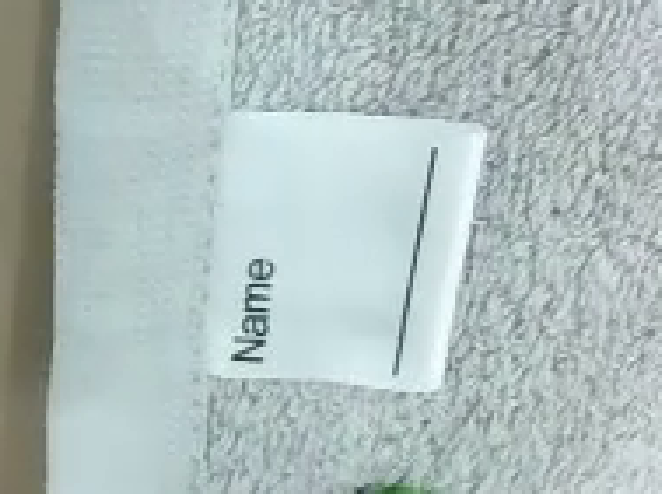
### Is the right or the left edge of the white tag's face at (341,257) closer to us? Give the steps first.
Normal (right, down, forward): x=0.26, y=0.41, z=-0.87
Result: Left.

